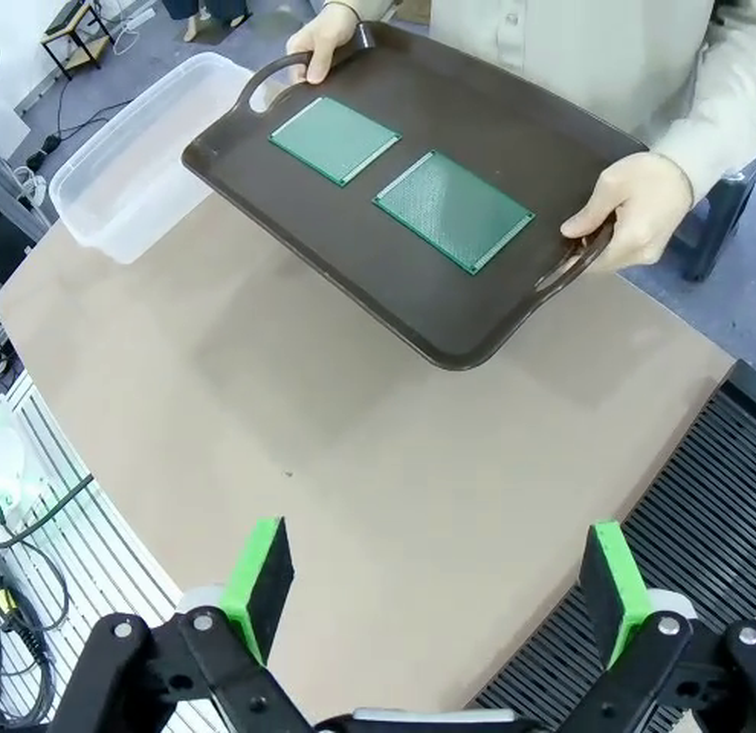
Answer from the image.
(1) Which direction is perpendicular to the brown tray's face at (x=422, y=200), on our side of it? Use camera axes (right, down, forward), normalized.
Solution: (-0.17, -0.36, -0.92)
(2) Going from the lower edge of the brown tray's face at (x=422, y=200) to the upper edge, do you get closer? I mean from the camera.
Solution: no
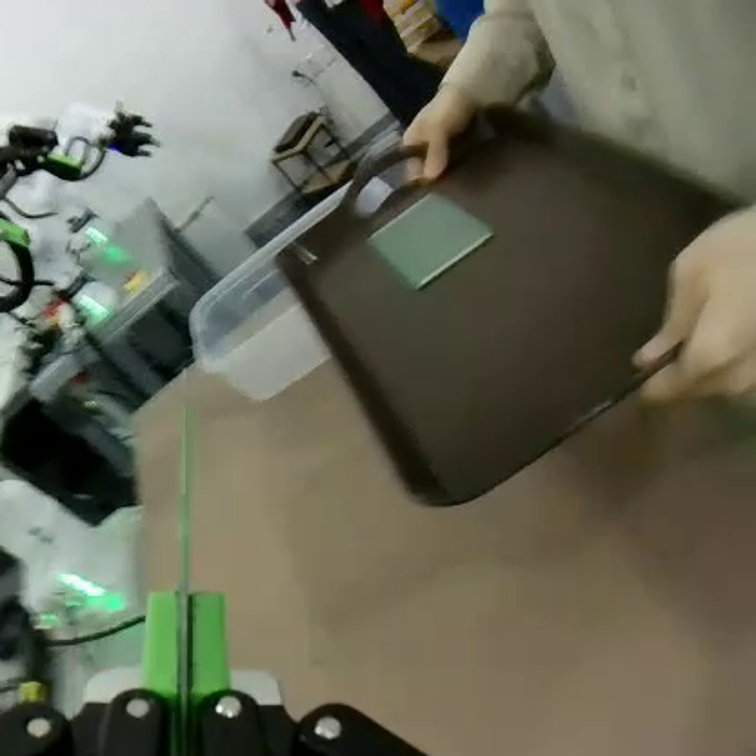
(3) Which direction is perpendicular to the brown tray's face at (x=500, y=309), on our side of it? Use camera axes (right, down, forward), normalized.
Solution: (-0.42, -0.65, -0.63)
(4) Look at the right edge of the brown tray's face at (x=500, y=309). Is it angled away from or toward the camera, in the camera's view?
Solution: toward the camera
